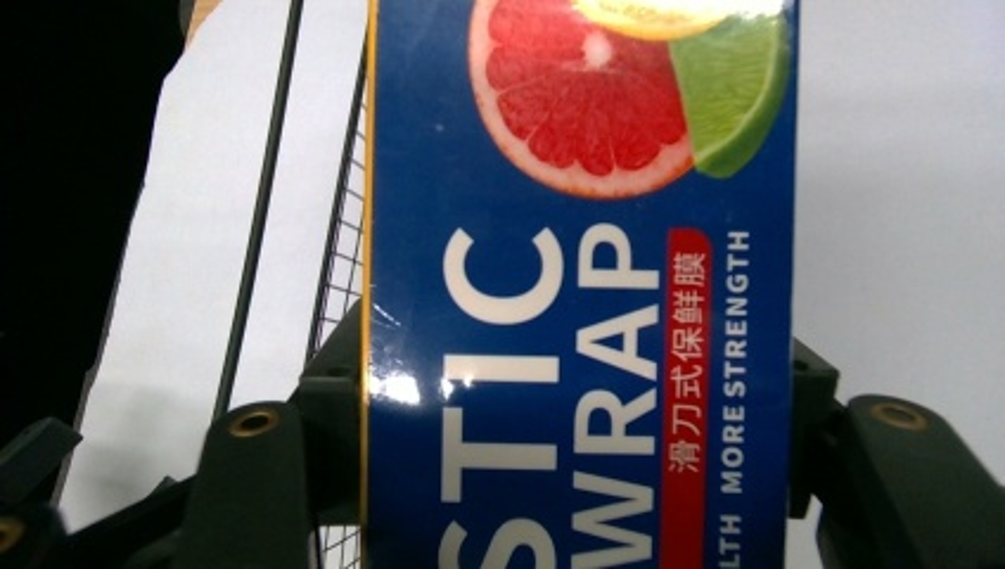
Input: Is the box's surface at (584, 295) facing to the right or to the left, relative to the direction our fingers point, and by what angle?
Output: to the left by 4°
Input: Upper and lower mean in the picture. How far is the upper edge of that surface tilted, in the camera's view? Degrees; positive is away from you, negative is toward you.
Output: -2
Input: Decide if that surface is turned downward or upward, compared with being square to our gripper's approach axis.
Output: upward
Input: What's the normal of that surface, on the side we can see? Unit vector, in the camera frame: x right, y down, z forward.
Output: x=-0.06, y=0.02, z=-1.00
